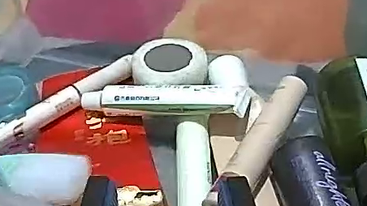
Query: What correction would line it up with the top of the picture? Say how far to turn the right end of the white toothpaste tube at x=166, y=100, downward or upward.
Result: turn it 1 deg down
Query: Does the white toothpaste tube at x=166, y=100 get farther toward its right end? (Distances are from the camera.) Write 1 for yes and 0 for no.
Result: 0
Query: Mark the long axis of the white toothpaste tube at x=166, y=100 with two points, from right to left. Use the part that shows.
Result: x=250, y=99 and x=81, y=101
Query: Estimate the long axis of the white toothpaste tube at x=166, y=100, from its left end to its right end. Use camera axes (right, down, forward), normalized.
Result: x=0.99, y=-0.01, z=-0.14
